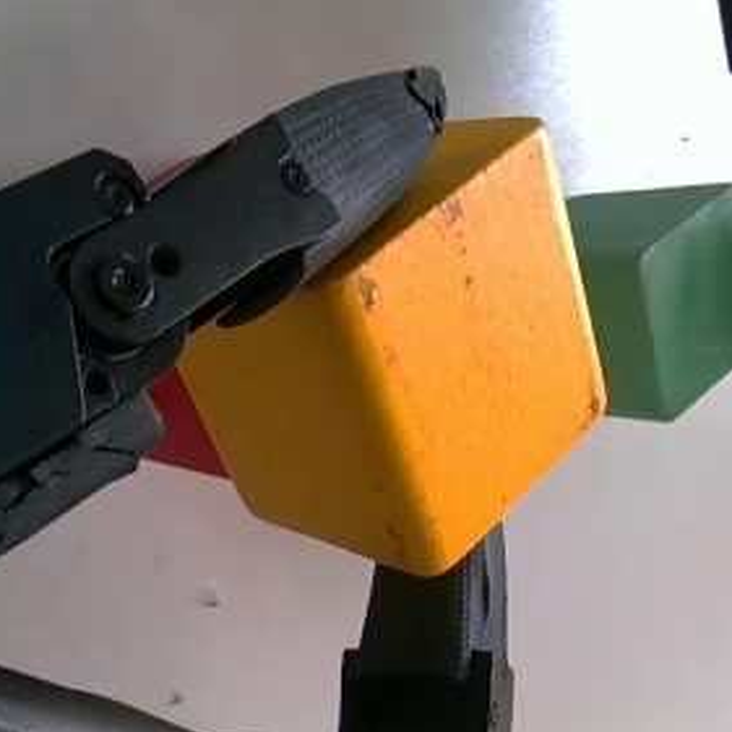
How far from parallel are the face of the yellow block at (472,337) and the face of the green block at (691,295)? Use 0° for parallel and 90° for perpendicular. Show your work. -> Normal (right, down, forward): (0.65, 0.04, -0.76)
Other normal: (0.62, 0.06, -0.78)
Result: 2 deg.
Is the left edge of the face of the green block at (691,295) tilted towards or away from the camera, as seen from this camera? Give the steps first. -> Normal (right, down, forward): (0.62, 0.06, -0.78)
Result: Towards the camera.
